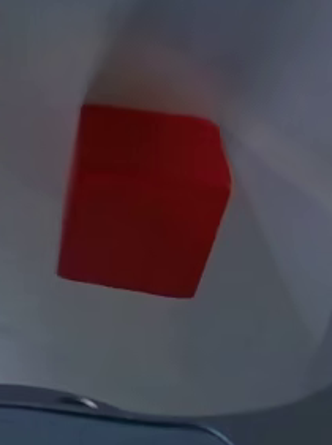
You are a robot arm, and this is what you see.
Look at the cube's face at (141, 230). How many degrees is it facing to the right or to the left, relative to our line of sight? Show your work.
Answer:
Normal (right, down, forward): [0.10, 0.53, -0.84]
Result: 5 degrees right
